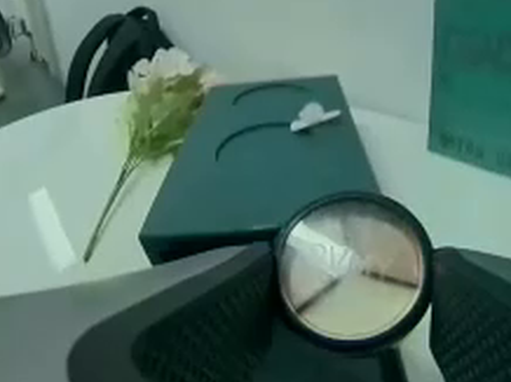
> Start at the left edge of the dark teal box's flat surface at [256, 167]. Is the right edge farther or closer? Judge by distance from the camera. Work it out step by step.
Normal (right, down, forward): [-0.17, -0.78, -0.60]
Result: Closer
